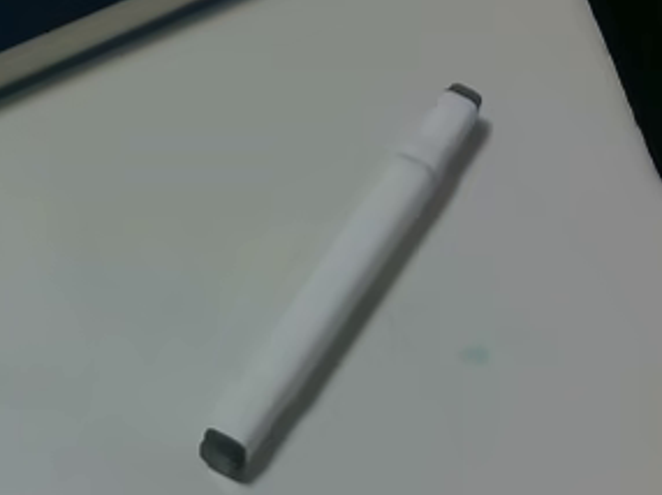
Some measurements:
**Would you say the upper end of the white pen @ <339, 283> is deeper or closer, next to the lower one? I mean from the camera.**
Deeper

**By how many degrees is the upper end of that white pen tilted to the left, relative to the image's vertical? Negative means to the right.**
-34

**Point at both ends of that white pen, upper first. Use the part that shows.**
<471, 89> and <214, 469>

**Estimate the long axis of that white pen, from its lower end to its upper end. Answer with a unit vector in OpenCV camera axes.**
x=0.47, y=-0.70, z=0.54

